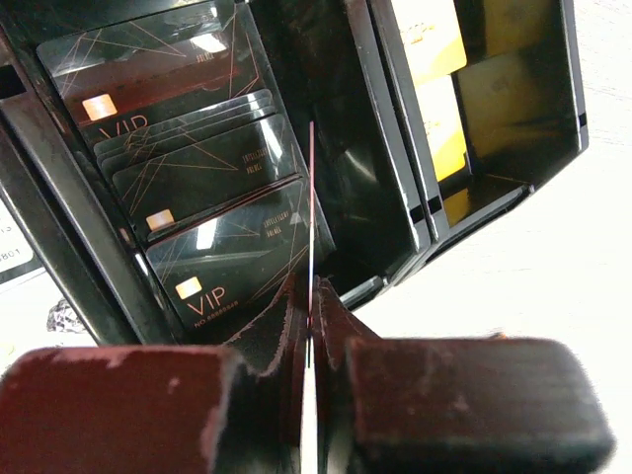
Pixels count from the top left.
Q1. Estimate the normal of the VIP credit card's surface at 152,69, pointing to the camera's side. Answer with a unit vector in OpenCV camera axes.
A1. [0.44, 0.10, -0.89]

